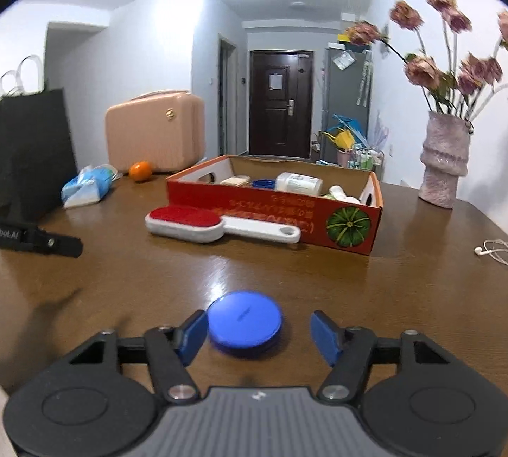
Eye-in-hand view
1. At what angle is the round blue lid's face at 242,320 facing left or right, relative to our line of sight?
0 deg
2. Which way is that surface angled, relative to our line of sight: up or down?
Up
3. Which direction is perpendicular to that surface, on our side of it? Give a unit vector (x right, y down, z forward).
x=0.03, y=-0.88, z=-0.47
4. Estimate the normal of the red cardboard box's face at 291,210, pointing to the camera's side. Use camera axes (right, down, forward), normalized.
x=-0.34, y=0.43, z=-0.84
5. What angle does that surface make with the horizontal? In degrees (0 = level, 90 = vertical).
88 deg
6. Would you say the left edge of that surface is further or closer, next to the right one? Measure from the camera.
Further
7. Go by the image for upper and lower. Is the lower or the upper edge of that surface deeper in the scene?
The lower edge
